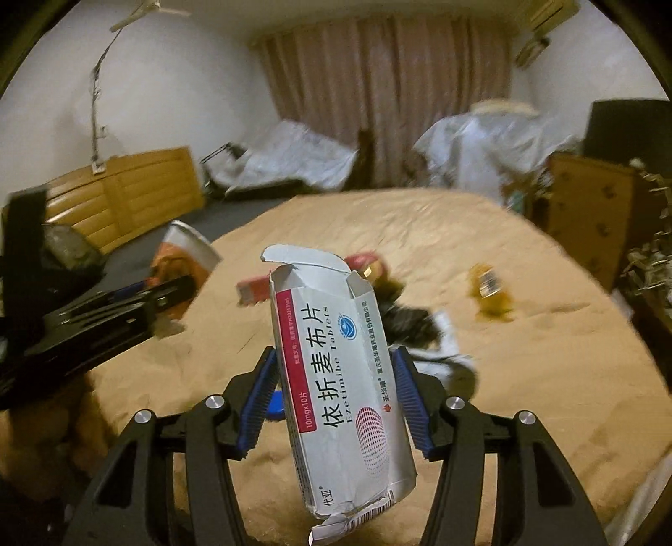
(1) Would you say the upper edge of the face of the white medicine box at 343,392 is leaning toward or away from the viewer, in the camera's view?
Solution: away
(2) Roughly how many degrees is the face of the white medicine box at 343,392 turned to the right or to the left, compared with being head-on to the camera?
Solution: 30 degrees right
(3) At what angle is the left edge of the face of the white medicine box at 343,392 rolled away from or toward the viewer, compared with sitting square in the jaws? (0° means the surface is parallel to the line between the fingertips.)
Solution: 28 degrees toward
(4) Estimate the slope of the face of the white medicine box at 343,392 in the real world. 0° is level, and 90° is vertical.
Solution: 45 degrees
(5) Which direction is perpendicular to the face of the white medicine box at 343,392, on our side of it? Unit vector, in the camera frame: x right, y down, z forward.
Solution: x=0.48, y=-0.51, z=-0.72
